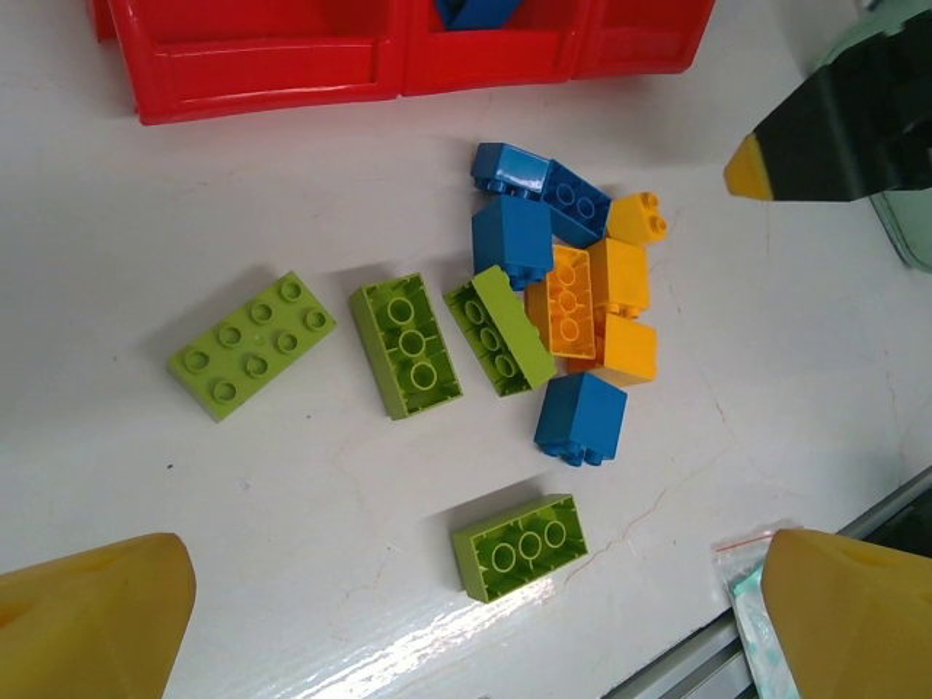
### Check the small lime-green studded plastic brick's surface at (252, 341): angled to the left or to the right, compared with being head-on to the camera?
right

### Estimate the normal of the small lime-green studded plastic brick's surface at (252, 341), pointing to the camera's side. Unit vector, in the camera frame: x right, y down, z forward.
(0.49, -0.20, -0.85)

